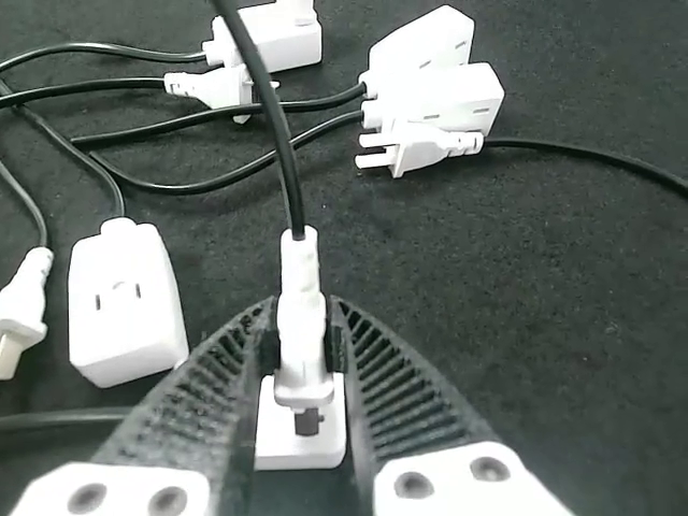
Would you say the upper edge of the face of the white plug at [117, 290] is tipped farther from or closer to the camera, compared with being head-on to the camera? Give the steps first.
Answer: Normal (right, down, forward): (-0.01, -0.60, -0.80)
Result: Farther from the camera.
